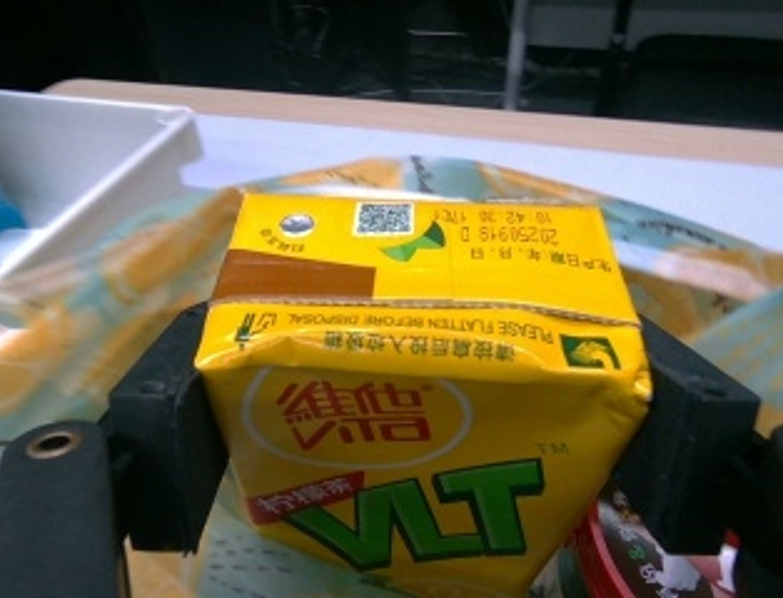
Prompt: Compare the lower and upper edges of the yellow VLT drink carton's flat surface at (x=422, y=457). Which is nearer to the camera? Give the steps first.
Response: Normal (right, down, forward): x=-0.03, y=0.59, z=-0.81
Result: Upper.

